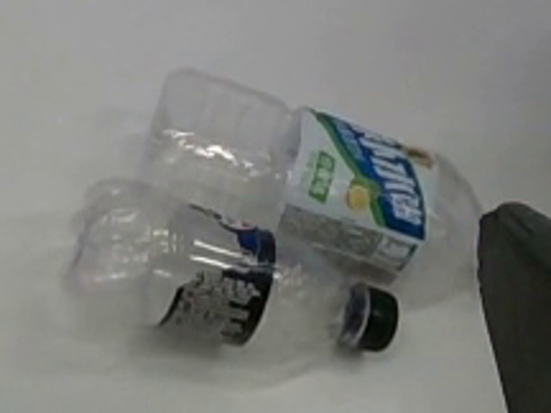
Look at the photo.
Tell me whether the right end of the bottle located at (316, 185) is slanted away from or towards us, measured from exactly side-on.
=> Away
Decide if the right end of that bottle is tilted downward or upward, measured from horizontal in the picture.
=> Down
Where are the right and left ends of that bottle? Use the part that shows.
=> (488, 253) and (150, 118)
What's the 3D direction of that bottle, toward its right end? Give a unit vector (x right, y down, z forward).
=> x=0.92, y=0.36, z=0.13
